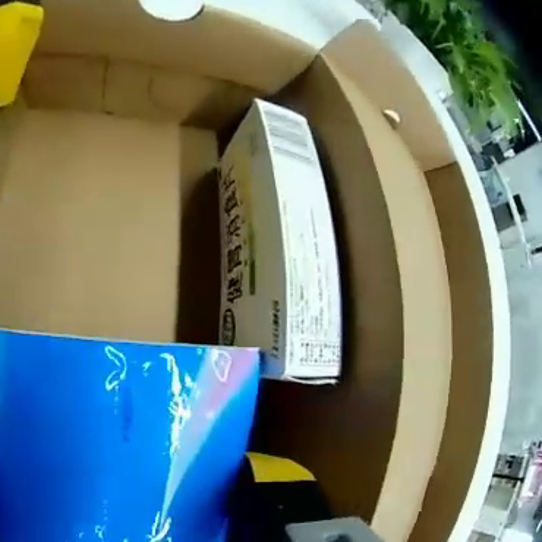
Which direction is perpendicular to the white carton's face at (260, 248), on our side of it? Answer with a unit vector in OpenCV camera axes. [-0.86, -0.13, -0.50]
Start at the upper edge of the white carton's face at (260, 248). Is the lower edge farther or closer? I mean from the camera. Closer.
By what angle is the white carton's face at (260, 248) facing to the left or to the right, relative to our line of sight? To the left by 62 deg.
